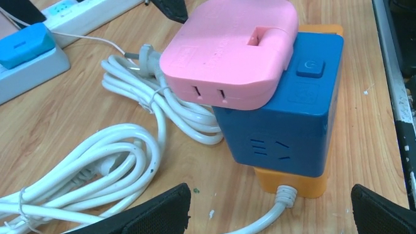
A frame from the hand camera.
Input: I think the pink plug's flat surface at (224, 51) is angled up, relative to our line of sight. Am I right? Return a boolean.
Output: True
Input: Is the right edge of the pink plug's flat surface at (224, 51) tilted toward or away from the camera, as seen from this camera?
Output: Toward.
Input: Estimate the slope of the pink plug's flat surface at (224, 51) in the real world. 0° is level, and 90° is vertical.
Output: 5°.
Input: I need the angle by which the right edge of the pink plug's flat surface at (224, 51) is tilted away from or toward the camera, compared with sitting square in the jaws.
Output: Toward by 6°.
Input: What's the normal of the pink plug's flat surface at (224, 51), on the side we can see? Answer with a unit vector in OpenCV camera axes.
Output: [-0.29, -0.63, -0.73]
